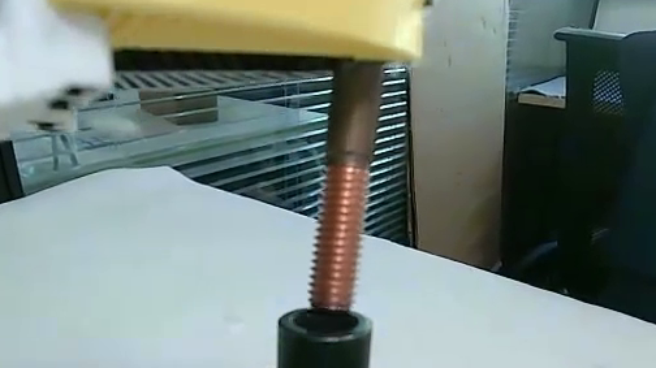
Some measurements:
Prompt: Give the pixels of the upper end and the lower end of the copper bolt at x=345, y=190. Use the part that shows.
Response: x=359, y=61 and x=332, y=309

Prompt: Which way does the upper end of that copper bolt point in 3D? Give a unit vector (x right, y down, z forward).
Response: [0.10, -0.97, -0.23]

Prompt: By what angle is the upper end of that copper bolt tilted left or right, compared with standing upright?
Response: right by 6 degrees

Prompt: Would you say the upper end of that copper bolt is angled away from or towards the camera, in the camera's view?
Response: towards

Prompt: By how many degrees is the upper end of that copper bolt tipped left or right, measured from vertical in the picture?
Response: right by 6 degrees

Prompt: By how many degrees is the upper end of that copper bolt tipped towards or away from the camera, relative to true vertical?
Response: away by 4 degrees

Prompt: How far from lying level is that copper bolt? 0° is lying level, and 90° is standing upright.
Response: 83 degrees

